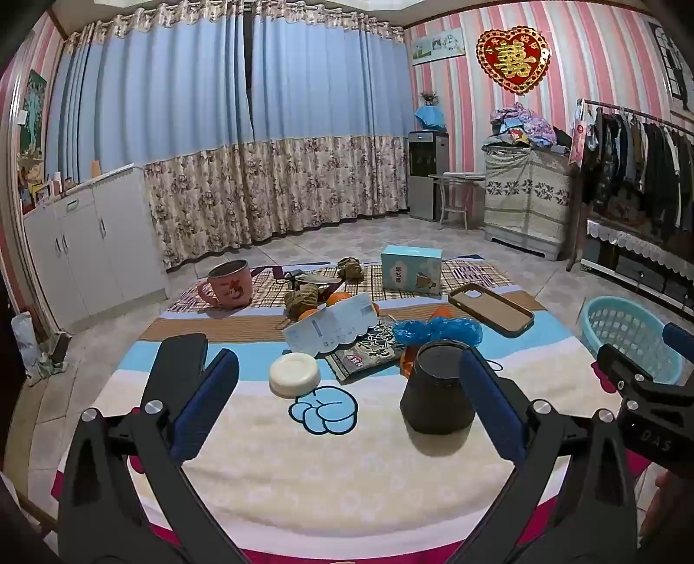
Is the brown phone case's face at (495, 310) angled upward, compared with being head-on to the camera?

Yes.

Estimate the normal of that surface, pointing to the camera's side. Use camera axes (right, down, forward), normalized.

x=-0.09, y=-0.90, z=-0.42

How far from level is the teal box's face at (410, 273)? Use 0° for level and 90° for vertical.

87 deg.

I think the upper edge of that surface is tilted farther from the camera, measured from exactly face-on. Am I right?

No.

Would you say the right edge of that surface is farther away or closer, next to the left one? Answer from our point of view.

Closer.

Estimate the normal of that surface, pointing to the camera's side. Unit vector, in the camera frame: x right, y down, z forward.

x=-0.39, y=0.38, z=-0.84

